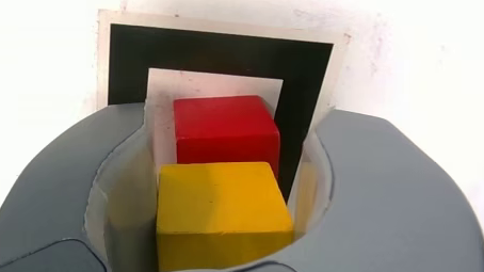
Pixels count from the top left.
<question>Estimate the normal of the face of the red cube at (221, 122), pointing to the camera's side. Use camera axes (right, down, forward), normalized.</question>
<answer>(0.04, -0.88, -0.48)</answer>
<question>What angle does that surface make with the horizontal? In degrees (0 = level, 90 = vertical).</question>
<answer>88 deg</answer>
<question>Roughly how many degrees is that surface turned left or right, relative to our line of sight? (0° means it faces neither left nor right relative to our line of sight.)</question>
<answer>Right by 1 deg</answer>
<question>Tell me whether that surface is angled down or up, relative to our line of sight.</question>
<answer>Up</answer>
